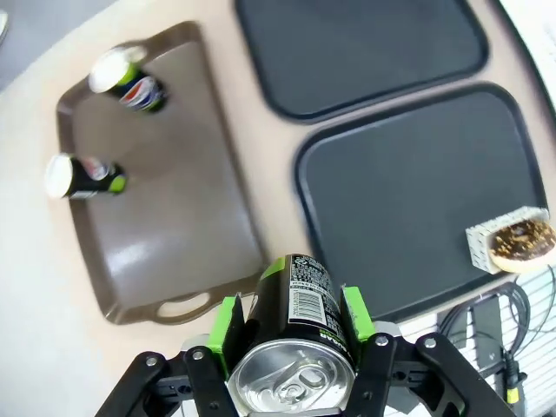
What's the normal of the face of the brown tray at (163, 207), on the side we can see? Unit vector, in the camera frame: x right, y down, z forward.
[-0.15, 0.04, -0.99]
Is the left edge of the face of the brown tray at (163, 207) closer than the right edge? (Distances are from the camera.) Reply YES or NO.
NO
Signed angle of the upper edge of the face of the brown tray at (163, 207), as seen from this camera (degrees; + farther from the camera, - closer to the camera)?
-2
